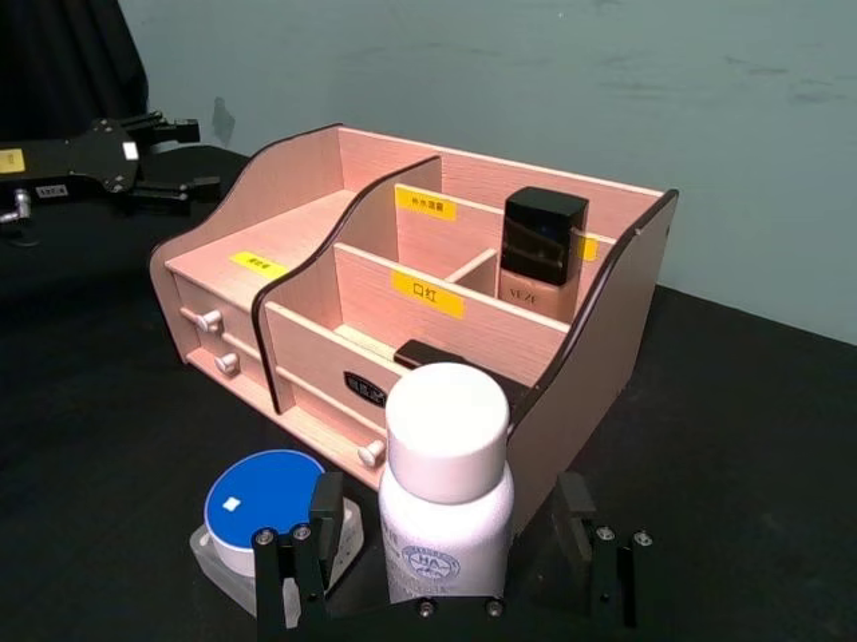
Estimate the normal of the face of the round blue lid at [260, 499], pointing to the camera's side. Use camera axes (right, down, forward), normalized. [-0.04, -0.83, -0.55]
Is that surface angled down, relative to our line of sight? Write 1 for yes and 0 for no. 0
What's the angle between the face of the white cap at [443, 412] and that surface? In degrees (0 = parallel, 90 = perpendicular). 10°
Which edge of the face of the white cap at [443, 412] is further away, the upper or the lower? the upper edge
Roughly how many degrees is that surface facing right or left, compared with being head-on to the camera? 1° right
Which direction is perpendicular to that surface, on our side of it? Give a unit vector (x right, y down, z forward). [0.00, -0.72, -0.69]
